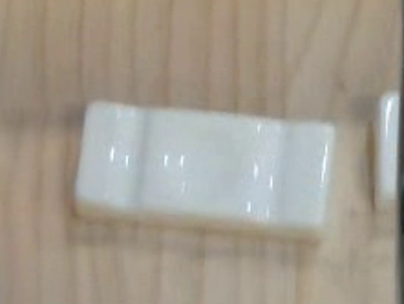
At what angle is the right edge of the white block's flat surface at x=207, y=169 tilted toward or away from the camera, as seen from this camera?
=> toward the camera by 6°
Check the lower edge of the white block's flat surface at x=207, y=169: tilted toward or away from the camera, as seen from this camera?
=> toward the camera
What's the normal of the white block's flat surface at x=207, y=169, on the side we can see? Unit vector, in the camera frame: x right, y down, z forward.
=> [-0.10, -0.33, -0.94]
